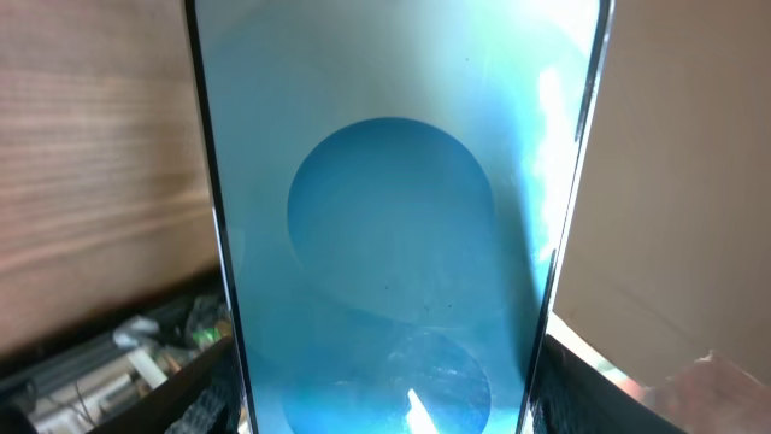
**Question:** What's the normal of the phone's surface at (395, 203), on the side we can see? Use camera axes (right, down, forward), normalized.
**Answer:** (0.00, 0.31, -0.95)

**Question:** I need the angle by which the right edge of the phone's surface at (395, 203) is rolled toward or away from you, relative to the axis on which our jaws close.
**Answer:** 0°.

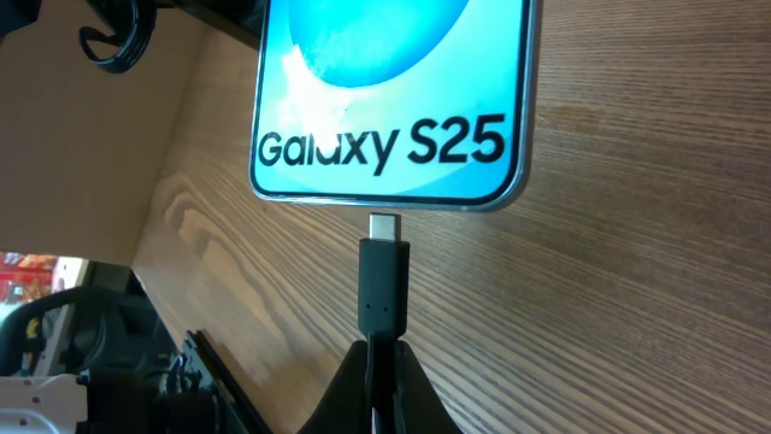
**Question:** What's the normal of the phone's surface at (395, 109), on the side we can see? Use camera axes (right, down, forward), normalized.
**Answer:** (-0.49, -0.08, -0.87)

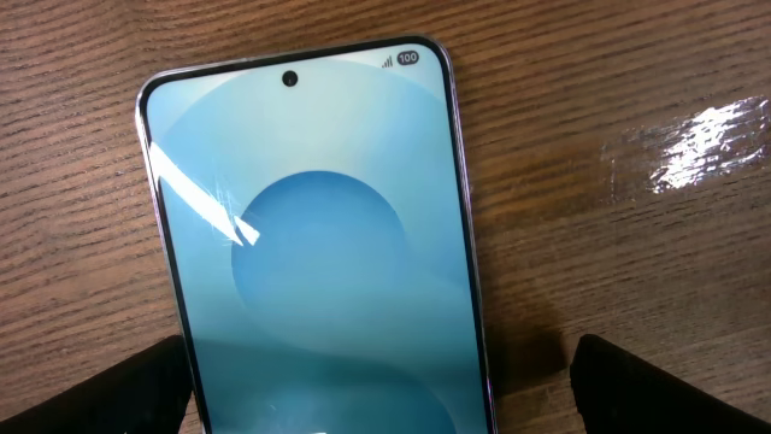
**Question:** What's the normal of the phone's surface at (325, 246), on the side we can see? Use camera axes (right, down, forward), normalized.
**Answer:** (0.02, 0.10, -0.99)

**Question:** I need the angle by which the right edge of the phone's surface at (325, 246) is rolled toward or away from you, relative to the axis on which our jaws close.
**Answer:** 2° away from me.

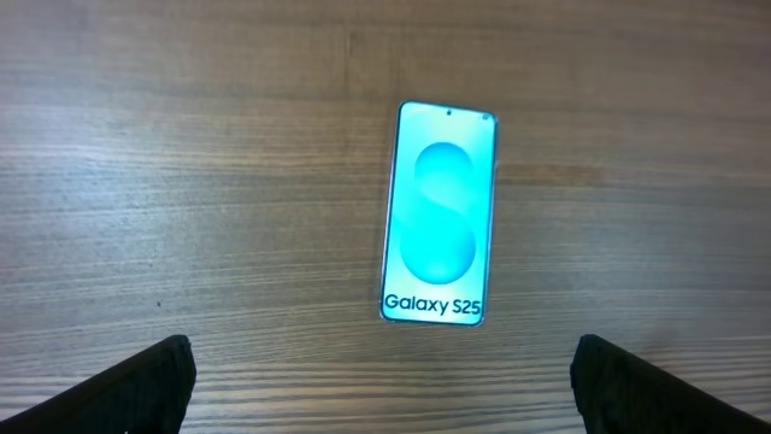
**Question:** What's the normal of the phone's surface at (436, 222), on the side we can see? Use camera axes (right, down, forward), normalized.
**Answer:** (0.14, -0.09, -0.99)

